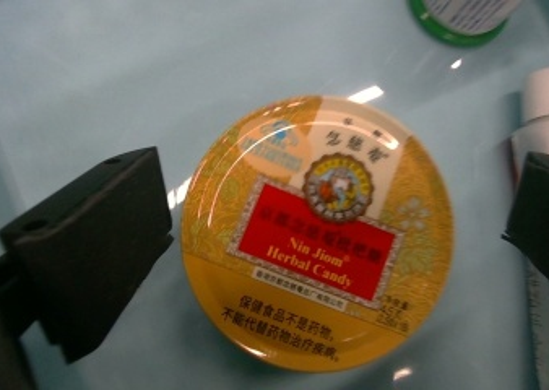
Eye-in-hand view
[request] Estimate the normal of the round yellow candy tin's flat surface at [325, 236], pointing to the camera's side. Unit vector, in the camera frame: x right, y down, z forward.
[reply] x=-0.01, y=-0.09, z=-1.00
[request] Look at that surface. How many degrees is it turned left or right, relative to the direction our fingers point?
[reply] 6 deg right
